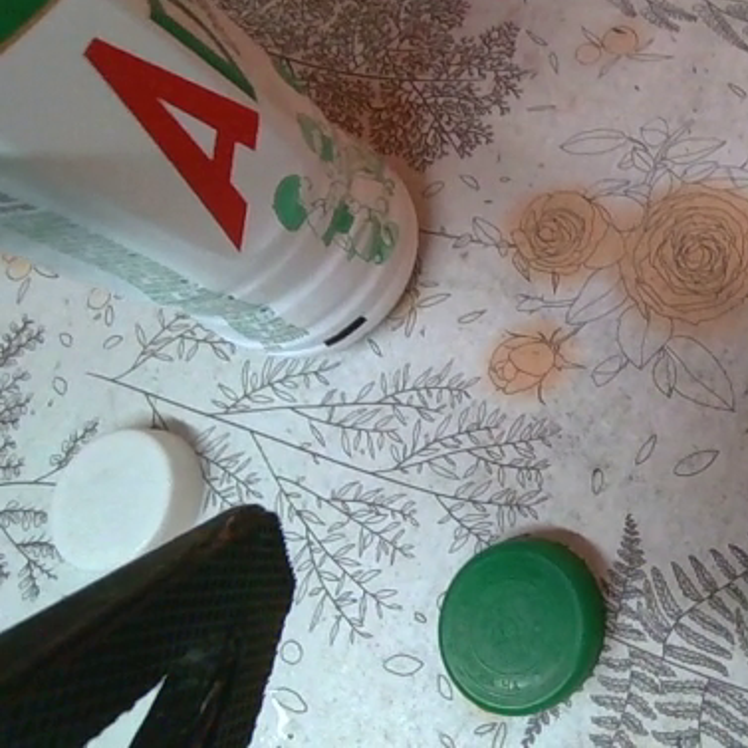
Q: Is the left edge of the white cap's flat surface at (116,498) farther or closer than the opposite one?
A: Farther
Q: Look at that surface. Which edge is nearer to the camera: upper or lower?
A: Lower
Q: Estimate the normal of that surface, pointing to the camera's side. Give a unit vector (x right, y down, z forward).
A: x=-0.43, y=-0.22, z=-0.88
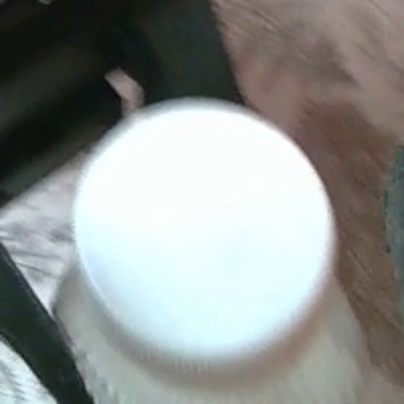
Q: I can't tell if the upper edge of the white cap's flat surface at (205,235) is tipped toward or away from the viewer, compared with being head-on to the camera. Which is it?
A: Away
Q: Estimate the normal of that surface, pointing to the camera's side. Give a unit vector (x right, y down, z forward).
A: x=0.00, y=-0.35, z=-0.94
